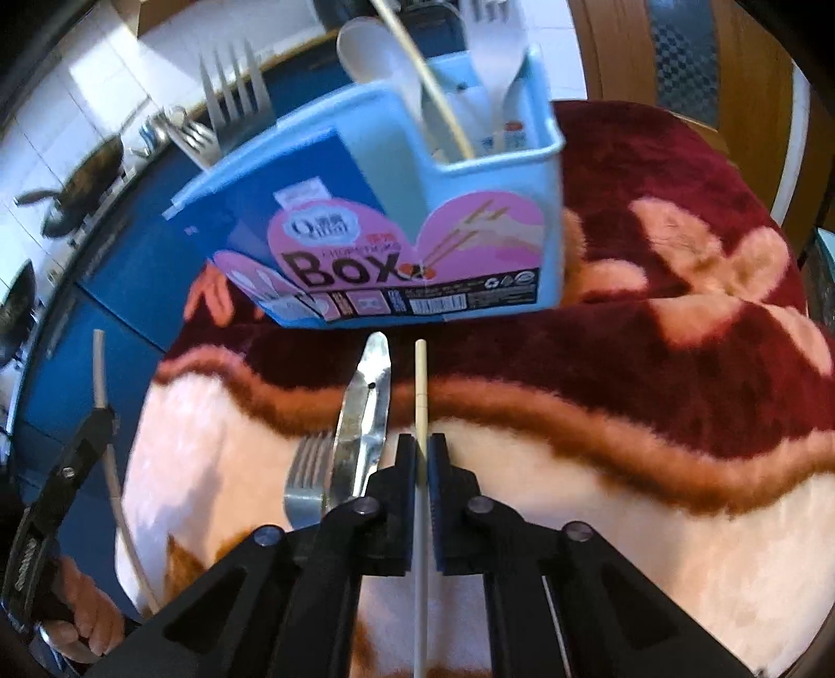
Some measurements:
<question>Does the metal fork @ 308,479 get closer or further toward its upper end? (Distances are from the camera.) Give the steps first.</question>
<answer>Ends: upper 319,428; lower 299,530
Axis, lower to upper (right, down, forward): [0.09, -0.79, 0.61]
Result: Further</answer>
